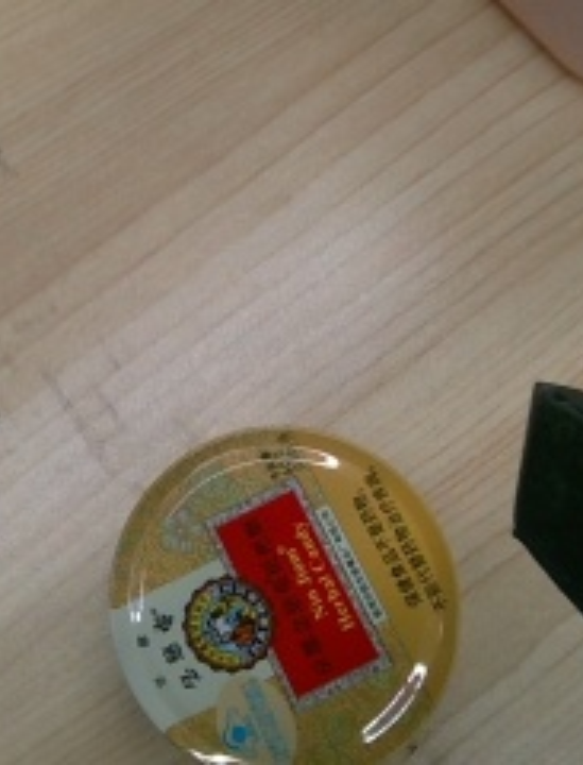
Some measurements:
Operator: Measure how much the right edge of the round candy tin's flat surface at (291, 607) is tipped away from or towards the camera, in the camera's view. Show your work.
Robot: Normal (right, down, forward): x=0.06, y=-0.23, z=-0.97
Result: Away by 3 deg.
